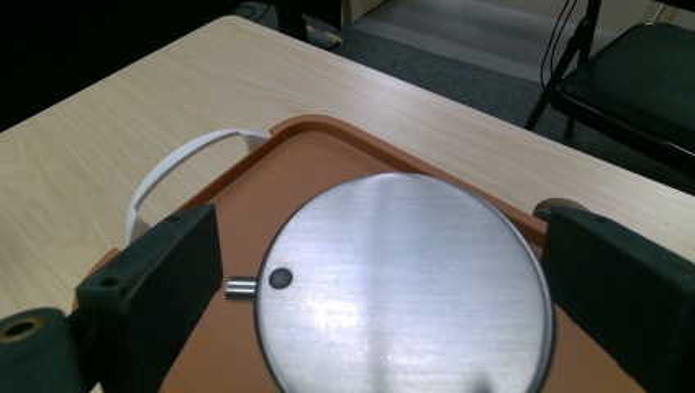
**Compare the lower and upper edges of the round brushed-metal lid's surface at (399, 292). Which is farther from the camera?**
The upper edge

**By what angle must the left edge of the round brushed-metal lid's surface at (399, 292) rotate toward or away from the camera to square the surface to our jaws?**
Turn it toward the camera by 5 deg

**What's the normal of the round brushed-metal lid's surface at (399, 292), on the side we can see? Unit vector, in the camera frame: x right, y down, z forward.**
[-0.07, -0.61, -0.79]

